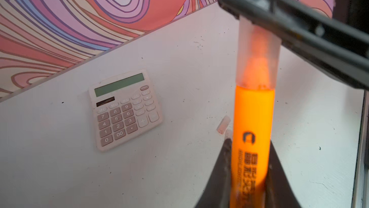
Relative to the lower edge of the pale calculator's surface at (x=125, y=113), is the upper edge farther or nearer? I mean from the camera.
Farther.

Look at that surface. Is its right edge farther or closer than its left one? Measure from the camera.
Closer.

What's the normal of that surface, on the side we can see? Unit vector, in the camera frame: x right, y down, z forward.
x=-0.07, y=-0.46, z=-0.89

